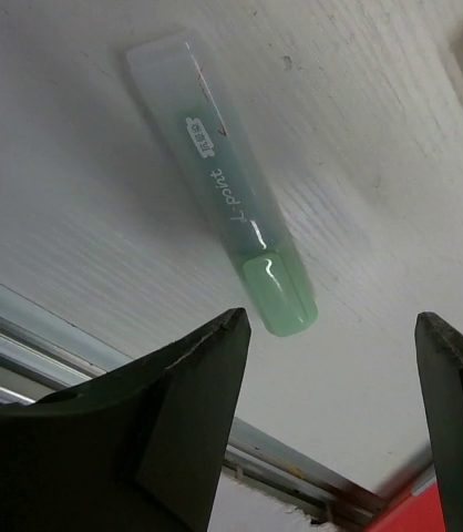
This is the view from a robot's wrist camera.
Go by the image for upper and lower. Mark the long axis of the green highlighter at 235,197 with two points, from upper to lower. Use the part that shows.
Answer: 155,40 and 303,330
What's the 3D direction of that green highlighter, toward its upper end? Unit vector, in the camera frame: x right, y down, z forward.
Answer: (-0.43, -0.77, -0.47)
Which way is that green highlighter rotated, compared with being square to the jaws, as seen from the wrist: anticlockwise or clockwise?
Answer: anticlockwise
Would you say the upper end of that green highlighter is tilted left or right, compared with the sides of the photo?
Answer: left
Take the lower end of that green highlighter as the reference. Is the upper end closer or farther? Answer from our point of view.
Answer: closer
